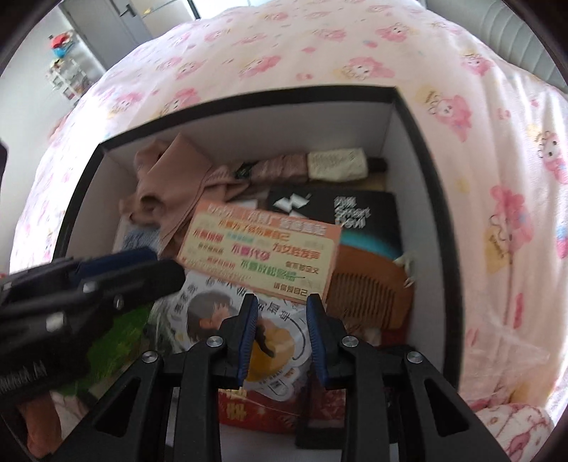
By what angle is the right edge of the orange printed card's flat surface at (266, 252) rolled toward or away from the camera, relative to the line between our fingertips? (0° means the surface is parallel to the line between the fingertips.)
Toward the camera by 14°
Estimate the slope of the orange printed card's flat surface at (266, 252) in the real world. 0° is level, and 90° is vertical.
3°
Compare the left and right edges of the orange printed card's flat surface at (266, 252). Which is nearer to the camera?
The right edge
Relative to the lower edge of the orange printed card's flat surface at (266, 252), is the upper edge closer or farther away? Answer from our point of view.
Farther away
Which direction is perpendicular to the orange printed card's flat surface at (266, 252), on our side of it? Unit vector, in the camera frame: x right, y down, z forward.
x=-0.22, y=-0.37, z=-0.90
